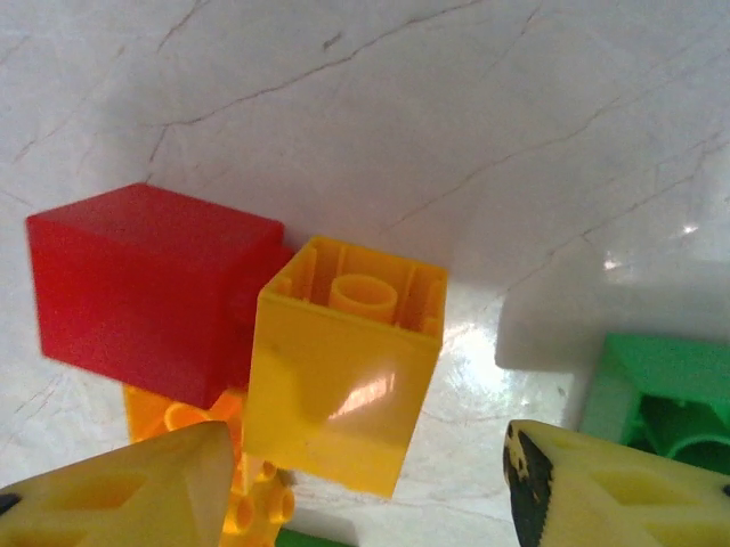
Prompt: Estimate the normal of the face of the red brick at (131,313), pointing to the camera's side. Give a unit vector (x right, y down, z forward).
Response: [-0.18, 0.38, -0.91]

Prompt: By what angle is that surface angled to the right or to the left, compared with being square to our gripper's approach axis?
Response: left by 10 deg

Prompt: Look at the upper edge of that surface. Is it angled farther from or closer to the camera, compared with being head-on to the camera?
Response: closer

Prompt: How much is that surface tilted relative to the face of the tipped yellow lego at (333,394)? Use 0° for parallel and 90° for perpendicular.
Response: 2 deg

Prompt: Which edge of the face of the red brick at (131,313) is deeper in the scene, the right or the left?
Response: left

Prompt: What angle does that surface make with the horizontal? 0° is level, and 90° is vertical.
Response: 1 deg

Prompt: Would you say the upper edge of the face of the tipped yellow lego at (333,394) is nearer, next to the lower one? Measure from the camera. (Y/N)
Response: Y

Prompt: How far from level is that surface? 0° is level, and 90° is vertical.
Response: 2 deg

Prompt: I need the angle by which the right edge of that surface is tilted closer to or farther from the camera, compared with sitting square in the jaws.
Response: closer by 10 deg

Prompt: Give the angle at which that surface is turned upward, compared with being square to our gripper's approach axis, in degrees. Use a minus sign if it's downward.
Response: 2

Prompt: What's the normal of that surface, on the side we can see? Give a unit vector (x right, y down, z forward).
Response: [-0.17, 0.40, -0.90]

